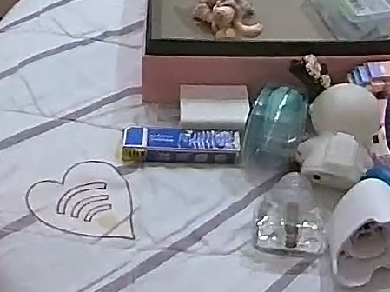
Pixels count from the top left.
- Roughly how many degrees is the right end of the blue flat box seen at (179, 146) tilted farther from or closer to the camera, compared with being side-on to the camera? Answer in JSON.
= {"direction": "farther", "degrees": 4}
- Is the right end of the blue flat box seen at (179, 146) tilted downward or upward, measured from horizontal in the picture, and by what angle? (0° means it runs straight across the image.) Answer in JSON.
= {"direction": "down", "degrees": 3}
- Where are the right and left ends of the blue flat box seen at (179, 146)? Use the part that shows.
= (239, 148) and (120, 143)
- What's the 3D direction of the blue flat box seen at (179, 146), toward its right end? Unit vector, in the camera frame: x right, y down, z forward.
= x=0.99, y=0.04, z=0.10
